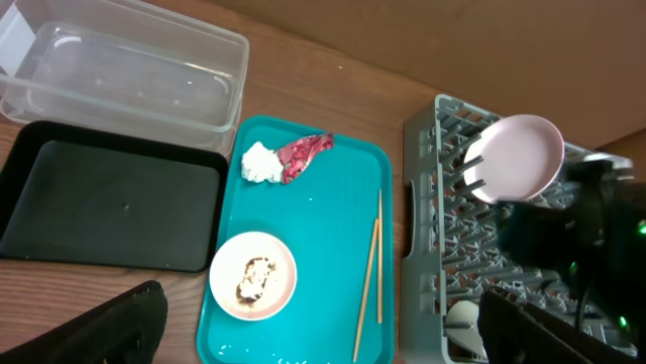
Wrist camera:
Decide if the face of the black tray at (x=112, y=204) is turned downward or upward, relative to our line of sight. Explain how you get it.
Normal (right, down, forward): x=0.34, y=-0.36, z=-0.87
Result: Upward.
